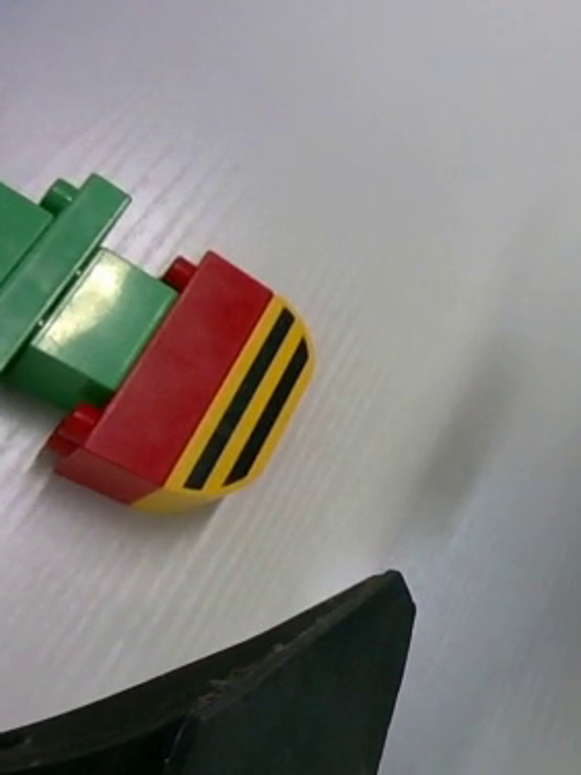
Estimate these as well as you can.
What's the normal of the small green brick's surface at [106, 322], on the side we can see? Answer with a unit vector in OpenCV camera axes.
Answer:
(0.35, -0.28, -0.89)
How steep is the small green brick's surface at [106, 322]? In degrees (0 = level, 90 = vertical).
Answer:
2°
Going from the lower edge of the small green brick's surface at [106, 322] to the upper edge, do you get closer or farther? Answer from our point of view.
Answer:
farther
